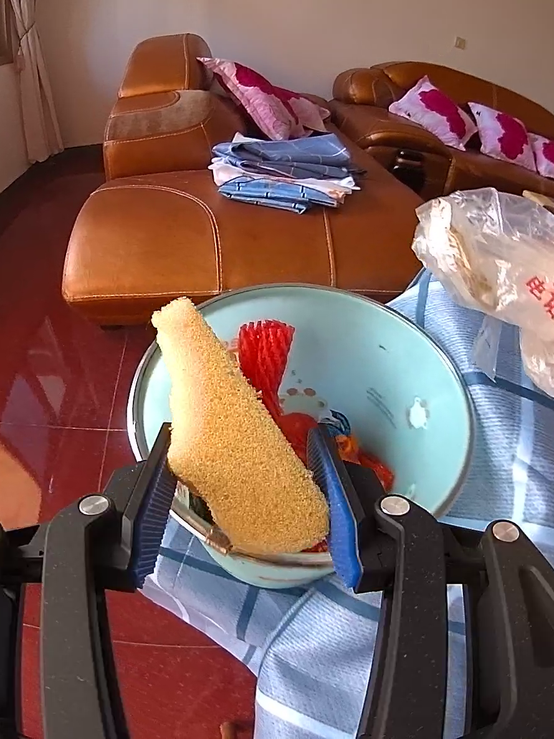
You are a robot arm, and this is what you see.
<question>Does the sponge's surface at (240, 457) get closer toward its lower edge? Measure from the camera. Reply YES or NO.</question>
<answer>YES</answer>
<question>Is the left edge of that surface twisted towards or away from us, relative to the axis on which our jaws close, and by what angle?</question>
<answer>away from us by 6 degrees</answer>
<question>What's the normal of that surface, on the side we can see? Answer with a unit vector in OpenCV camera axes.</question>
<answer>[-0.01, -0.42, -0.91]</answer>
